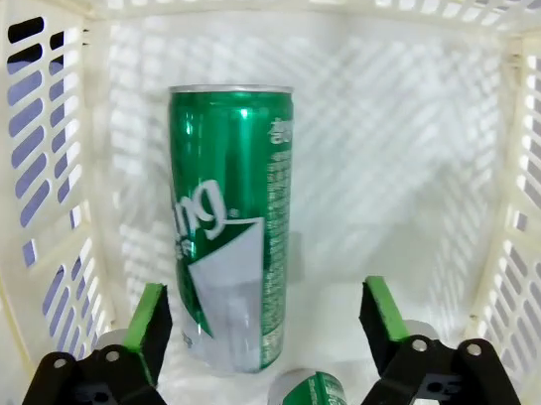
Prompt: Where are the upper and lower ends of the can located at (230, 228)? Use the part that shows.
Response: (236, 85) and (228, 372)

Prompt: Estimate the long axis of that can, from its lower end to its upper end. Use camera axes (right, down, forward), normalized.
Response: x=0.06, y=-0.94, z=-0.33

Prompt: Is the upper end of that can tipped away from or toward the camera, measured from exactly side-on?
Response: toward

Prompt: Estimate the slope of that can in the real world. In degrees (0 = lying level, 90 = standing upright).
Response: 2 degrees

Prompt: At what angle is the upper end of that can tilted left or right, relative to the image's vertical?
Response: 2 degrees right

